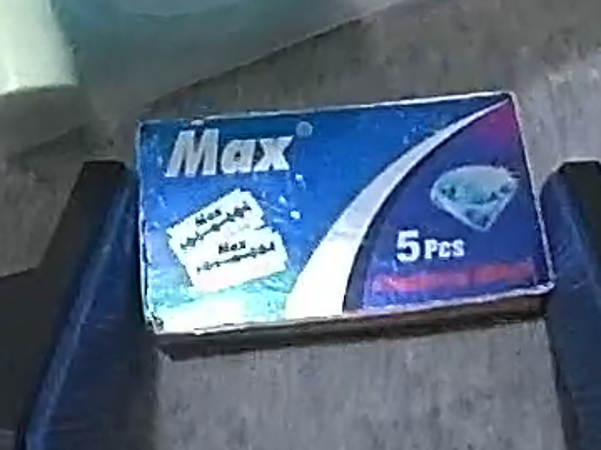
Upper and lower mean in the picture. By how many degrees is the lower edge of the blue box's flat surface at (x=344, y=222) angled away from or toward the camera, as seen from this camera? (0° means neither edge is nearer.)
Toward by 17 degrees
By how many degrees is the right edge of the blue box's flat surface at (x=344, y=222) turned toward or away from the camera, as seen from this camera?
Away by 3 degrees
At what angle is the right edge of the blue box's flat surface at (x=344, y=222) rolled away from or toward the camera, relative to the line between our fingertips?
Away by 3 degrees
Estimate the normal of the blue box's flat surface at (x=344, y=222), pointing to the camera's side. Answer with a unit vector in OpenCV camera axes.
[0.02, -0.29, -0.96]
